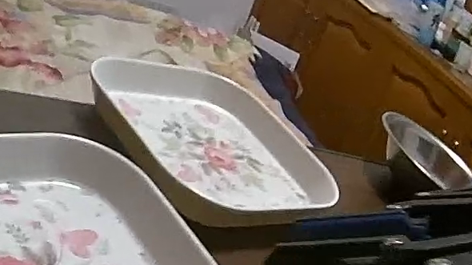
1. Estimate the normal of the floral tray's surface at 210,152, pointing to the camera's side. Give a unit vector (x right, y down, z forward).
x=0.44, y=-0.81, z=-0.40
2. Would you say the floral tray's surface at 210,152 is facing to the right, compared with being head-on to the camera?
Yep.
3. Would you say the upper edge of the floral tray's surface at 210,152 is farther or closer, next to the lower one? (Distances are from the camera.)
Farther.
